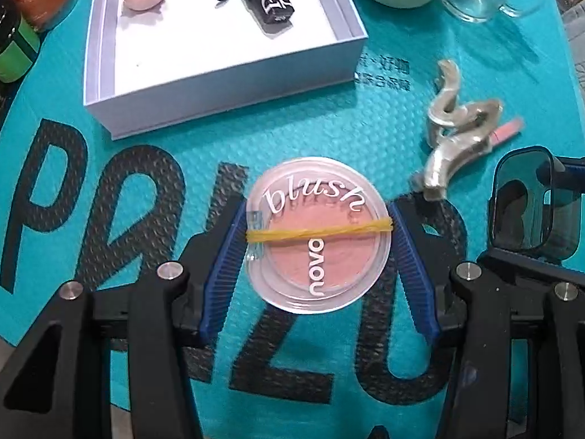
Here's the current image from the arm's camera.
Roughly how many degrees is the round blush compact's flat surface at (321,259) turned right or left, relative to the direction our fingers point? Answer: 0 degrees
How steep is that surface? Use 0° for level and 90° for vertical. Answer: 11 degrees
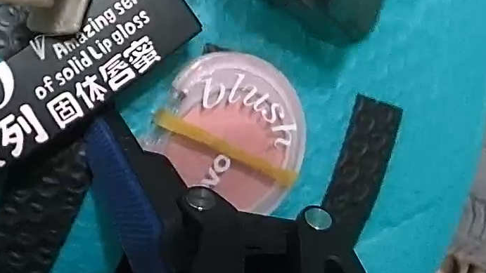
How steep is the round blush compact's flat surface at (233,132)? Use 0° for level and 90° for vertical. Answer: 5 degrees
